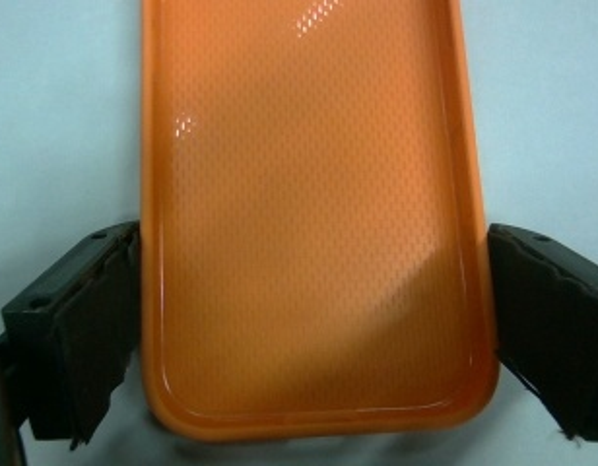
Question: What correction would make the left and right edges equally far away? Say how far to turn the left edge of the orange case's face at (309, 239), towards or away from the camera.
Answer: turn it away from the camera by 4°

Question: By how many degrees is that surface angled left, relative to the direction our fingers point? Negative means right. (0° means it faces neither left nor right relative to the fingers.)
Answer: 1

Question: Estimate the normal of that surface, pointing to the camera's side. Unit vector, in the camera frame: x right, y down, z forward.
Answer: x=0.04, y=-0.15, z=-0.99

